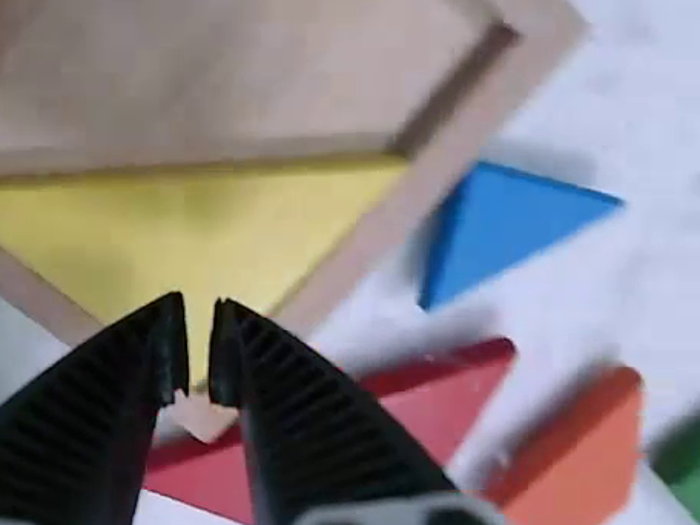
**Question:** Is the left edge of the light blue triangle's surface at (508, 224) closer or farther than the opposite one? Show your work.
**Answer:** Normal (right, down, forward): (0.24, 0.41, -0.88)
Result: closer

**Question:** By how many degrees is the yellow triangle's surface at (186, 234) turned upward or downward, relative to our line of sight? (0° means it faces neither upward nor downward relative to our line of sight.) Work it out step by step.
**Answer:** Normal (right, down, forward): (0.20, 0.43, -0.88)
Result: down by 23°

